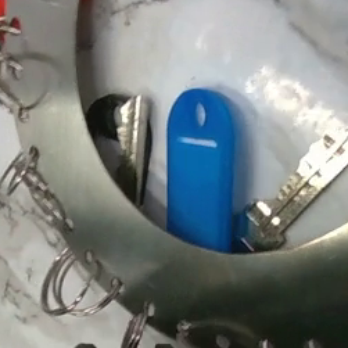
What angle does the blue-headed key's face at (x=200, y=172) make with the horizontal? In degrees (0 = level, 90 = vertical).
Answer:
6 degrees
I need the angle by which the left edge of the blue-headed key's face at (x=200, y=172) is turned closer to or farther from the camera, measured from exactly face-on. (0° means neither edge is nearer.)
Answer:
36 degrees farther
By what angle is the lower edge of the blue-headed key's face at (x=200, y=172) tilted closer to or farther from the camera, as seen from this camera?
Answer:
4 degrees farther
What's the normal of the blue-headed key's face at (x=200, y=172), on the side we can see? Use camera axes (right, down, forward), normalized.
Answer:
(-0.63, 0.07, -0.78)
